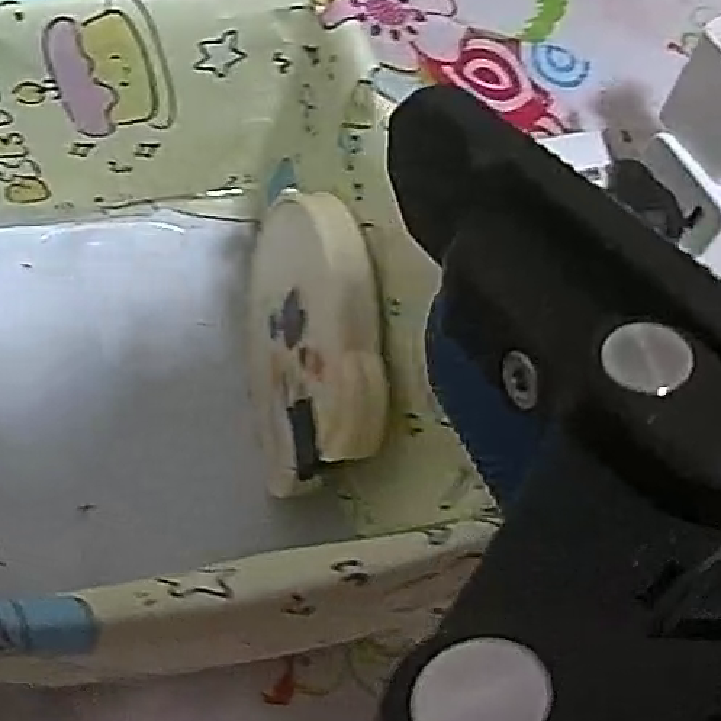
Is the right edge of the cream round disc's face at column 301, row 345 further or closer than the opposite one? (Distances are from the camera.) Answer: closer
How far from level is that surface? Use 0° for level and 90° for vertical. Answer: 82°
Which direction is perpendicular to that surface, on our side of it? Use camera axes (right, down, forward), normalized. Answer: (-0.91, 0.07, -0.42)
